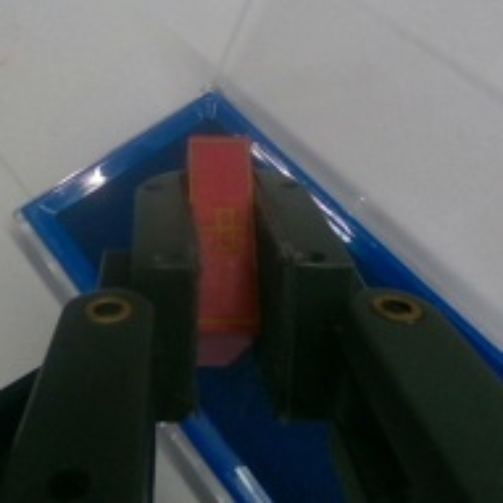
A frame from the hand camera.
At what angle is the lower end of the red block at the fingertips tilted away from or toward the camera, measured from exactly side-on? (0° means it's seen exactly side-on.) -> toward by 22°
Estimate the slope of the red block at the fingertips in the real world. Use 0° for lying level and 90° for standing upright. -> 4°
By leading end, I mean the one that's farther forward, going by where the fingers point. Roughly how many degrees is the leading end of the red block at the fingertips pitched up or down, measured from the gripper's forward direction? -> up by 44°
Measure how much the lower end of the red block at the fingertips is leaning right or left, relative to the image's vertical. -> right by 4°
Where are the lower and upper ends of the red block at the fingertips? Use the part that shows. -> (232,364) and (216,134)
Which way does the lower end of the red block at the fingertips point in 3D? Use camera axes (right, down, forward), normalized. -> (0.08, 0.93, -0.35)
